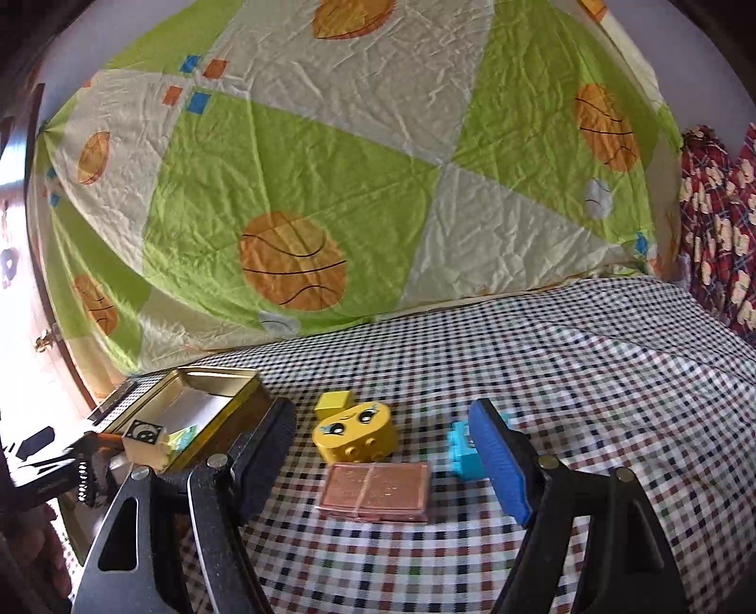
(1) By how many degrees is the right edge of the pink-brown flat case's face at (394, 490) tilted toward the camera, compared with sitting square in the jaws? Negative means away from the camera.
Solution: 12
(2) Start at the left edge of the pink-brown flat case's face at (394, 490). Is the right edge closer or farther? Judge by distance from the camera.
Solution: Closer
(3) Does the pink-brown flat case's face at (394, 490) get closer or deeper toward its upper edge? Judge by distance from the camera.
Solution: Deeper
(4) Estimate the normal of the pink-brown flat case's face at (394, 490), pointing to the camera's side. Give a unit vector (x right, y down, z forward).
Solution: (-0.20, -0.90, -0.39)
